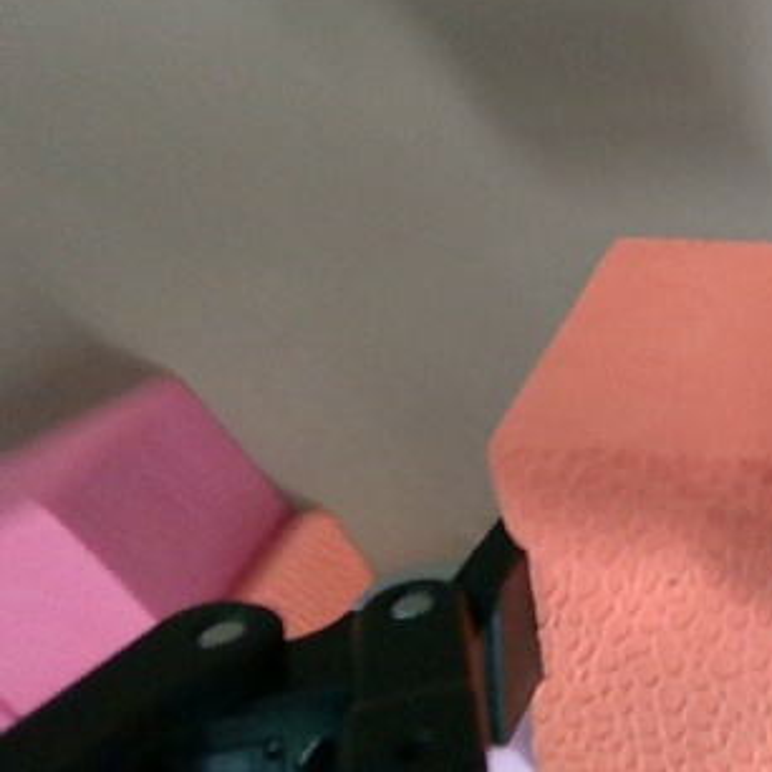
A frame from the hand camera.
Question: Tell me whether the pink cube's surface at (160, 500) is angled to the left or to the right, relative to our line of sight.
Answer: To the right

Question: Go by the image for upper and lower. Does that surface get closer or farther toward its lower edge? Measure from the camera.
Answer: Closer

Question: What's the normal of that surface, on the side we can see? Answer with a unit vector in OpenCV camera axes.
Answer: [0.73, -0.33, -0.59]

